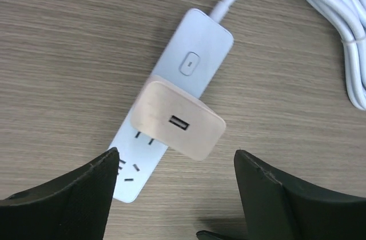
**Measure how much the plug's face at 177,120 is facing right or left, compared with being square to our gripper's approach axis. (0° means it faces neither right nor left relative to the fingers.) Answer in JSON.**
{"direction": "left", "degrees": 2}

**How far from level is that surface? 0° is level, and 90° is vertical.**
10 degrees

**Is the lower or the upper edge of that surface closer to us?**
upper

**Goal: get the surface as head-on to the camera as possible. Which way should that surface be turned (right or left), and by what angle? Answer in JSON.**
{"turn": "right", "degrees": 3}

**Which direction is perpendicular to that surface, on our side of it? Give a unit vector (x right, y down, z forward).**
x=-0.02, y=0.22, z=-0.98

